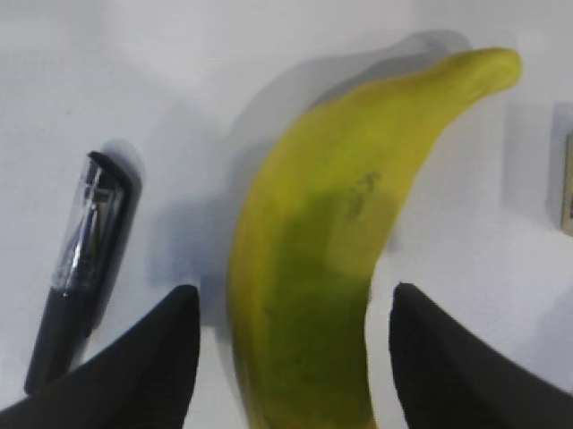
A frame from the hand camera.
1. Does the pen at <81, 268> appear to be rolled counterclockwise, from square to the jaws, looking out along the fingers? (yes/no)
No
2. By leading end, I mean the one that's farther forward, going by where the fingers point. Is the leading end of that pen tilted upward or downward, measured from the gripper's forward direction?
Up
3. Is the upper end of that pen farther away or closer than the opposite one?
Closer
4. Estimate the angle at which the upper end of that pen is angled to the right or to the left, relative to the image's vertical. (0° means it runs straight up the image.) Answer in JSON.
{"direction": "right", "degrees": 16}
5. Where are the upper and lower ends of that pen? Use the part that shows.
<113, 156> and <44, 395>
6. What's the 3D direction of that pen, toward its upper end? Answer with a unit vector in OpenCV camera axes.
[0.30, -0.95, -0.10]
